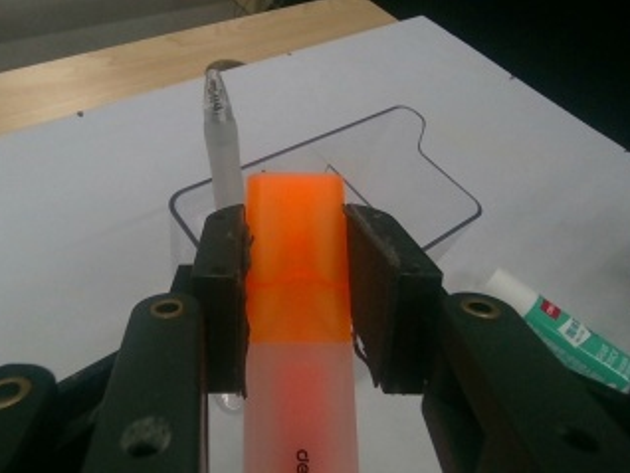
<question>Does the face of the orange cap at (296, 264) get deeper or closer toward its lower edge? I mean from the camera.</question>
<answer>closer</answer>
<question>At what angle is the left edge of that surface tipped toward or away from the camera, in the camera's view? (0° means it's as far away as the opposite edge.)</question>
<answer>toward by 8°</answer>
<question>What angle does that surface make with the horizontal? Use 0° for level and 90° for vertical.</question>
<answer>18°</answer>
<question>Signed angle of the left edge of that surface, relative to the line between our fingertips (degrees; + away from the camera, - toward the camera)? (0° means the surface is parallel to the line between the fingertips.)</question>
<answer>-2</answer>
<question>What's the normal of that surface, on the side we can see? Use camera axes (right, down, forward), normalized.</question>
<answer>[0.17, -0.32, -0.93]</answer>
